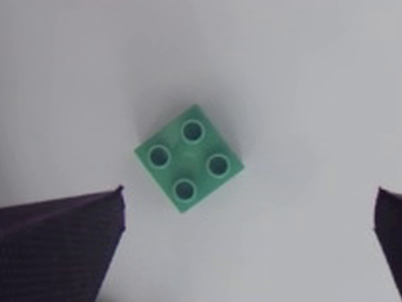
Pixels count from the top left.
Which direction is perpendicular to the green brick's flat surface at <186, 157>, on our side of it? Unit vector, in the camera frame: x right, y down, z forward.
[-0.04, 0.07, -1.00]
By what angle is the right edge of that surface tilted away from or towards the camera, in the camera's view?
towards by 4°
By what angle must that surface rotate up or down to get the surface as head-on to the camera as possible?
turn it up by 5°
